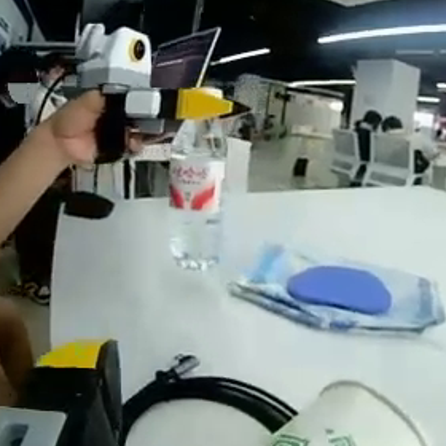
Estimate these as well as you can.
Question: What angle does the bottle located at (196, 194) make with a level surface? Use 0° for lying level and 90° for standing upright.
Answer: 86 deg

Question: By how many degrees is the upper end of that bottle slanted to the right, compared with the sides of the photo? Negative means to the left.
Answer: 3

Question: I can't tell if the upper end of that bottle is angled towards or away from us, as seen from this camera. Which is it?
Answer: Towards

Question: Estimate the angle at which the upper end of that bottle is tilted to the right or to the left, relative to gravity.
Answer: Left by 1 deg

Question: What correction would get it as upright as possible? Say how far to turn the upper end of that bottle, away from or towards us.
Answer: Turn it away from us by 4 deg

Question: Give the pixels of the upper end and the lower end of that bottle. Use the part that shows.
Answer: (201, 119) and (194, 269)

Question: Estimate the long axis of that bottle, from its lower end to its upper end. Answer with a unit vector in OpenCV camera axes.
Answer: [0.06, -0.93, -0.37]

